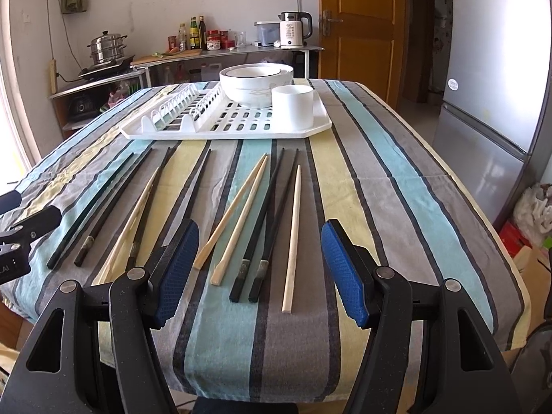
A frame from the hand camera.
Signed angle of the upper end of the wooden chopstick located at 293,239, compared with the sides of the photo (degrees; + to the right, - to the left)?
5
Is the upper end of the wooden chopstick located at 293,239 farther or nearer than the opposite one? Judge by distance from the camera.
farther
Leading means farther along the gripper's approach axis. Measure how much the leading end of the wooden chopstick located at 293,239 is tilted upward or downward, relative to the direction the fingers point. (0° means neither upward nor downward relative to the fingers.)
17° upward
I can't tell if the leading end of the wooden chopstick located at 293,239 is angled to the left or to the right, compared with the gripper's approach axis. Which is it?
to the right
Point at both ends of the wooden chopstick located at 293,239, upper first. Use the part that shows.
298,165 and 286,312
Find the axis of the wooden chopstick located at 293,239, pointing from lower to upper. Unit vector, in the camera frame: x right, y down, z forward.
x=0.11, y=-0.66, z=0.74
